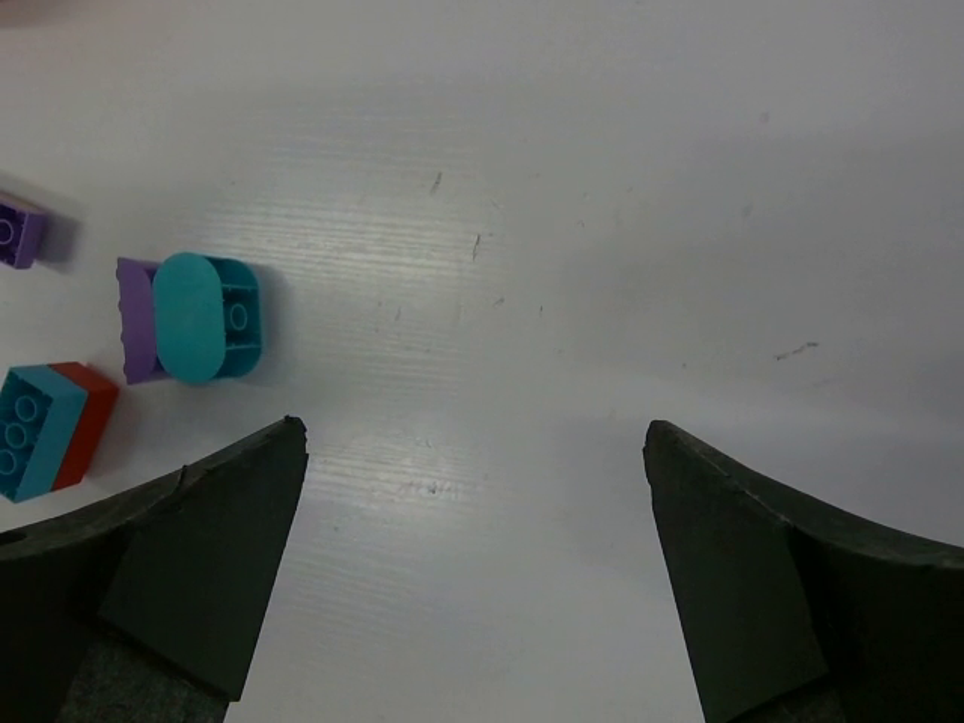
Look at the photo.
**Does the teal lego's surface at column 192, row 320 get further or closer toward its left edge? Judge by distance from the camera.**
further

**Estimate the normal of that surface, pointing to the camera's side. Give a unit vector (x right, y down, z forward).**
[-0.20, 0.08, -0.98]

